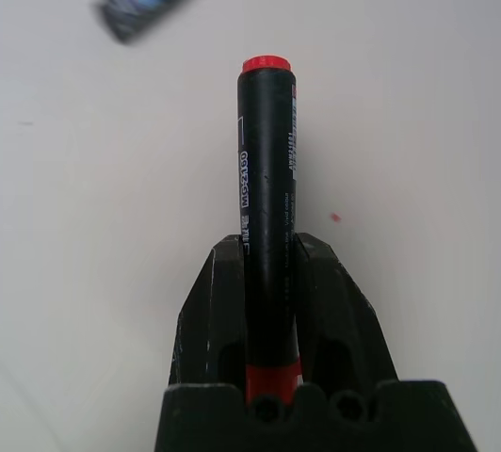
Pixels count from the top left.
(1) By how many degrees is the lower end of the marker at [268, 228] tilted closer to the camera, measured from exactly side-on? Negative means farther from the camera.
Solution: -6
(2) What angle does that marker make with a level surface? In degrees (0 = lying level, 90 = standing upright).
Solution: 2 degrees.
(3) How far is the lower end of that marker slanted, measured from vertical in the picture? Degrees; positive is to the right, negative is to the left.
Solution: 2
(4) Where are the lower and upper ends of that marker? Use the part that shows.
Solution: [272, 403] and [263, 55]
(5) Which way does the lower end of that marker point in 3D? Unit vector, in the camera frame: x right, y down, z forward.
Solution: (0.03, 1.00, 0.07)
